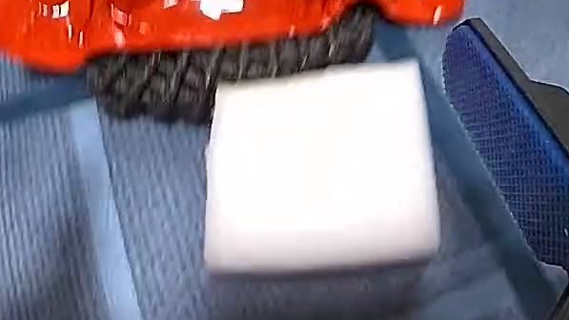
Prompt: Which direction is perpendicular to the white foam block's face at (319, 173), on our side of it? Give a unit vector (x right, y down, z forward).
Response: [-0.10, -0.37, -0.92]

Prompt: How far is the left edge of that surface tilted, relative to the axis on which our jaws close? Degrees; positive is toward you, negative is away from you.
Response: -13

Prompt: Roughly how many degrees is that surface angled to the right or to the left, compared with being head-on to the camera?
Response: 3 deg to the left

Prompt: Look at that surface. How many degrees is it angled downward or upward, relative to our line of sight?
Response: 20 deg upward

